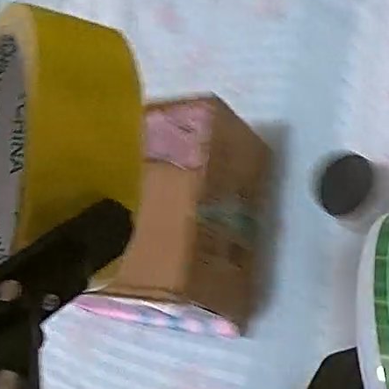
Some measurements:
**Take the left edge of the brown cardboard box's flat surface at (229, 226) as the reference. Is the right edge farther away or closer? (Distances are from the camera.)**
farther away

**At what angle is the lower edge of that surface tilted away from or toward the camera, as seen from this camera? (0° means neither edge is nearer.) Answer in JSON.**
{"direction": "toward", "degrees": 1}

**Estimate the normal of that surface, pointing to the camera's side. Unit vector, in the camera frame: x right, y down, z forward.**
[0.77, -0.03, -0.64]

